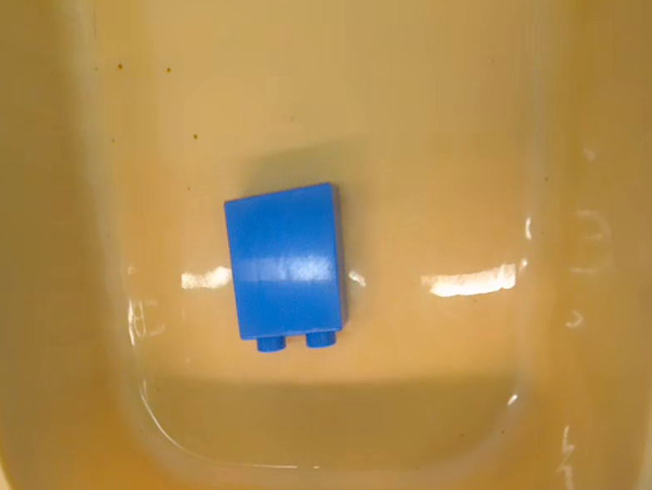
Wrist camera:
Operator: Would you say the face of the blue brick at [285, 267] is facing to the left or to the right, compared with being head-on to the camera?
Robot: Left.
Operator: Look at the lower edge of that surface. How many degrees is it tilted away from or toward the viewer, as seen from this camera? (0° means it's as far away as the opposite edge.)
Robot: 2 deg away.
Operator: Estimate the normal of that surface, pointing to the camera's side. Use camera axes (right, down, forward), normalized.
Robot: x=-0.14, y=0.01, z=-0.99
